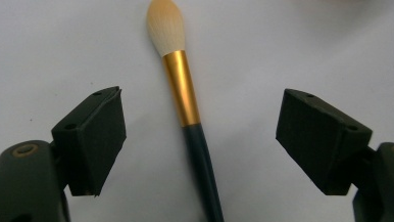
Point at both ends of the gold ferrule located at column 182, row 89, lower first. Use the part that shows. column 191, row 124 and column 172, row 51
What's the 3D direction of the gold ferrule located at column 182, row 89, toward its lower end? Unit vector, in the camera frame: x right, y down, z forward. [0.25, 0.97, -0.05]
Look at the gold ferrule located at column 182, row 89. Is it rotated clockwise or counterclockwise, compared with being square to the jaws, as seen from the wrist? Counterclockwise
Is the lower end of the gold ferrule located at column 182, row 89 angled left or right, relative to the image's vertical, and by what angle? Right by 14 deg
